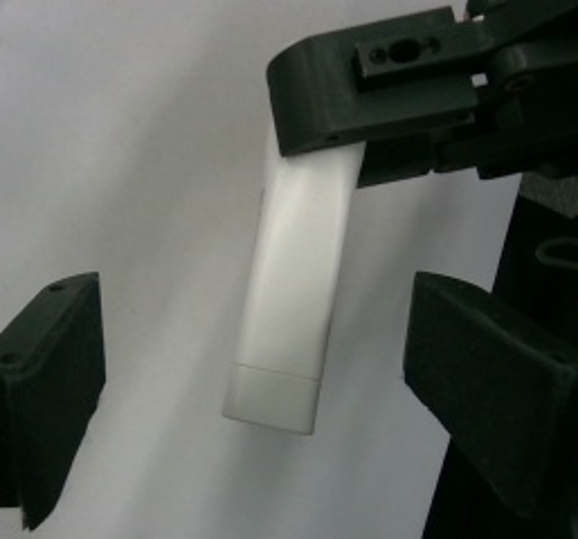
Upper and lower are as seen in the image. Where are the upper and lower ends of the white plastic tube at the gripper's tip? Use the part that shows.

<322, 138> and <263, 426>

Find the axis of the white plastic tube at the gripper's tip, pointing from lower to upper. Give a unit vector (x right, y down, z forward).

(0.20, -0.97, 0.14)

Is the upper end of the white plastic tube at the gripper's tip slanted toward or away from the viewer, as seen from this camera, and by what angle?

Away by 7 deg

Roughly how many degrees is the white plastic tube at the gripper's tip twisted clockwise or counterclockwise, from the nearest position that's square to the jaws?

CW by 13 deg

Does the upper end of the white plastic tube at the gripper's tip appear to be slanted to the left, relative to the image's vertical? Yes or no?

No

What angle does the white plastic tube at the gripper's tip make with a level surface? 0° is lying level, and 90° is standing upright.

14 deg

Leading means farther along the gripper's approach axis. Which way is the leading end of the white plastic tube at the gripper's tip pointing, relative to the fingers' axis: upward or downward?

Up

